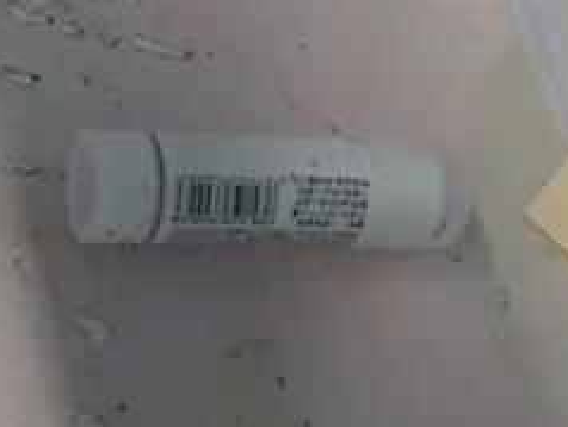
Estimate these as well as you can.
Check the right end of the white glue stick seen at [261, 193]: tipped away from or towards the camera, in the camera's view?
Away from the camera.
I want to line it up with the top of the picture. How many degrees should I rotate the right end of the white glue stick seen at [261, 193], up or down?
Turn it up by 1°.
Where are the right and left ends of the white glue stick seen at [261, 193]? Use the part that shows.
[465, 198] and [67, 188]
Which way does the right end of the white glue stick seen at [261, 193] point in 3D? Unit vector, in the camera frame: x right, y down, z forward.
[0.91, 0.02, 0.42]
